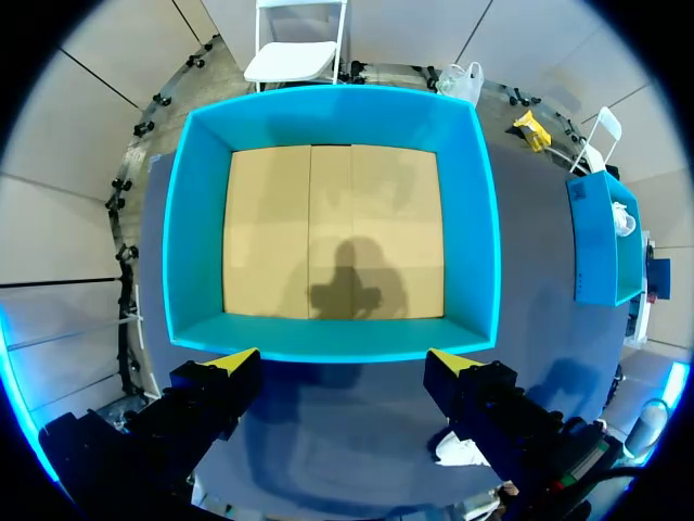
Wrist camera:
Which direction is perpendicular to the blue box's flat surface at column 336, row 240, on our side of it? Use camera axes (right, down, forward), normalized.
[0.02, -0.02, -1.00]
